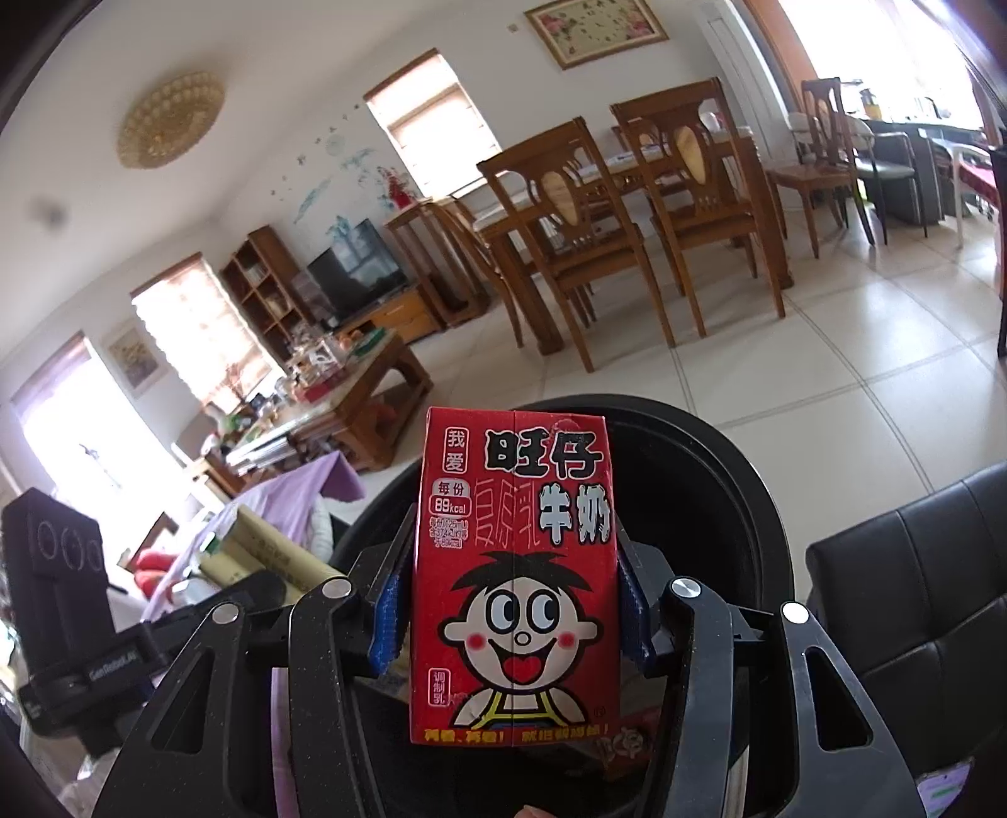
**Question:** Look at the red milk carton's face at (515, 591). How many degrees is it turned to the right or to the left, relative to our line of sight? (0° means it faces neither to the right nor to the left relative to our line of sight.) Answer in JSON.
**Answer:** {"direction": "right", "degrees": 2}

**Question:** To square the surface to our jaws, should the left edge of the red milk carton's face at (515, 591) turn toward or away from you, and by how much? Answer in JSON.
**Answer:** {"turn": "none", "degrees": 0}

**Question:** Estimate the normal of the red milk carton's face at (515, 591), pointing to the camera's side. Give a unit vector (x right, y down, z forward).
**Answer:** [0.00, -0.50, -0.87]

